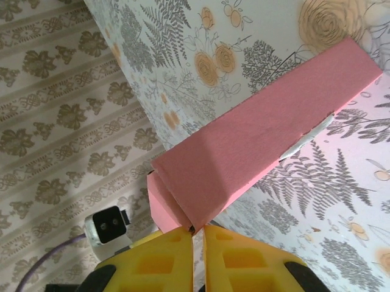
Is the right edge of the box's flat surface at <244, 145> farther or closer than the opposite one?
Farther

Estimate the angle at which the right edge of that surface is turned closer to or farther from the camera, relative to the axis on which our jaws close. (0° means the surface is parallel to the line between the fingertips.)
Farther from the camera by 8 degrees

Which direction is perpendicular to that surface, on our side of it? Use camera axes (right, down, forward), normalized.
x=0.12, y=-0.31, z=-0.94

